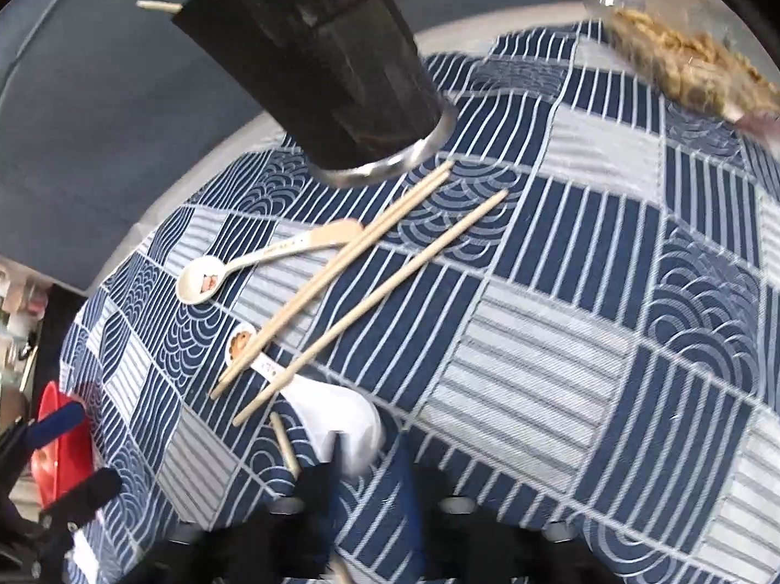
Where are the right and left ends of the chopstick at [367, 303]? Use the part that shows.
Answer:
[506, 190] and [232, 424]
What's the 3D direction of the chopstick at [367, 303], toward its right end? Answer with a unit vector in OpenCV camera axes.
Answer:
x=0.76, y=-0.65, z=0.04
